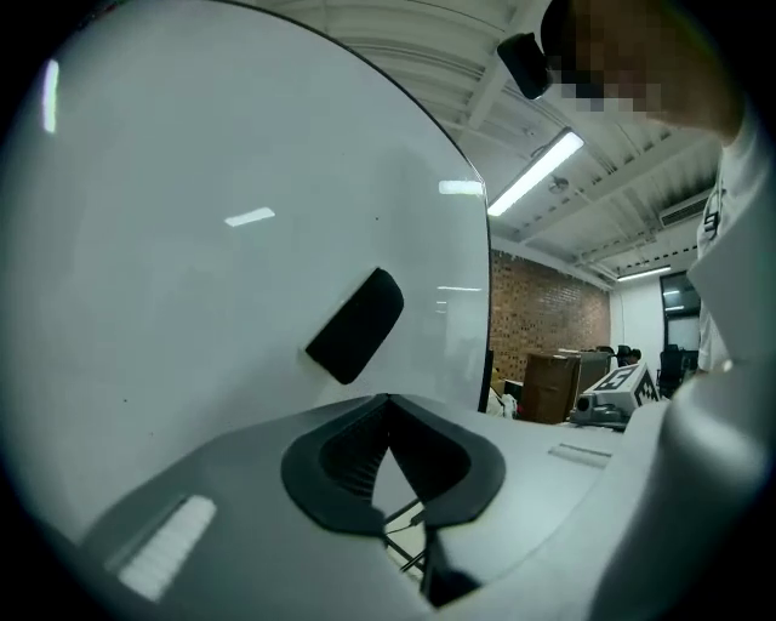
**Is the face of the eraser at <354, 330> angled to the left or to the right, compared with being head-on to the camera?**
Right

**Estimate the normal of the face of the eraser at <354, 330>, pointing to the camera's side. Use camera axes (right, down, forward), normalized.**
[0.65, -0.02, -0.76]

